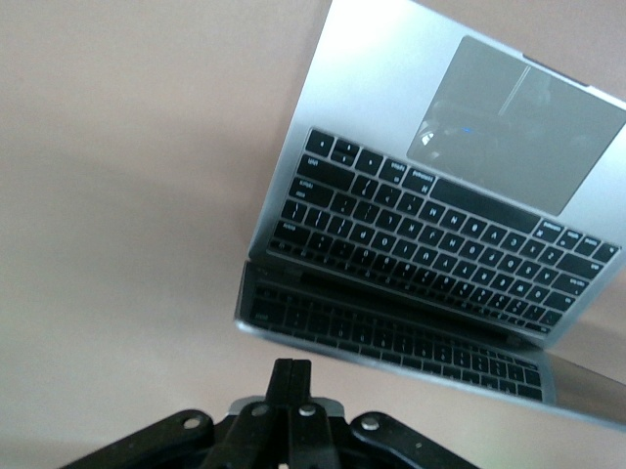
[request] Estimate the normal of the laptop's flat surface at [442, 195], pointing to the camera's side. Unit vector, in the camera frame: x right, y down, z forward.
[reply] (0.01, 0.45, -0.89)
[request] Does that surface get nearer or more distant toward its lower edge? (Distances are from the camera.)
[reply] more distant
